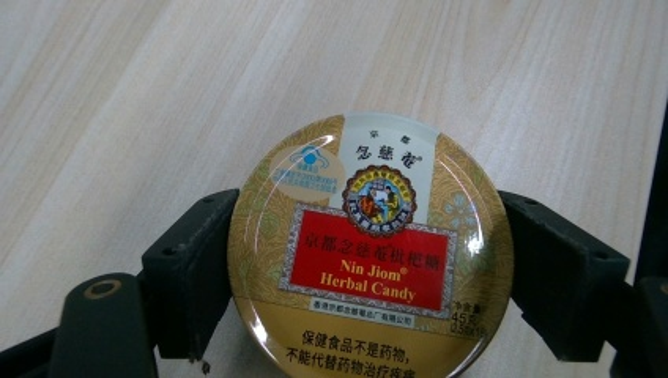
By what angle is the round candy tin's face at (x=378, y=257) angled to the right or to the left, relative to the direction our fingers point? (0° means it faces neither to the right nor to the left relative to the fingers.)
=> Left by 2°.
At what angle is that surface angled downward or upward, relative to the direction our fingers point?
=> Up by 28°.
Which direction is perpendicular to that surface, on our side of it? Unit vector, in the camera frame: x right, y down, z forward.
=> x=-0.03, y=-0.18, z=-0.98
